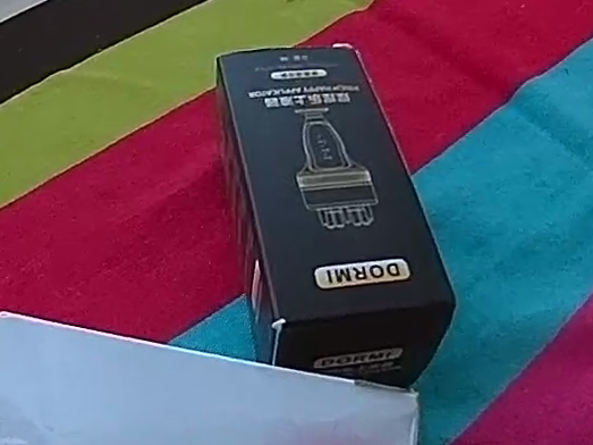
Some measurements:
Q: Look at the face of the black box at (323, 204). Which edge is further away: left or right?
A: Right.
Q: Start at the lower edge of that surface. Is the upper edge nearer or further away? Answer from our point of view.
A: Further away.
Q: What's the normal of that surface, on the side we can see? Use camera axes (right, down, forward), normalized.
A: (0.10, -0.61, -0.79)
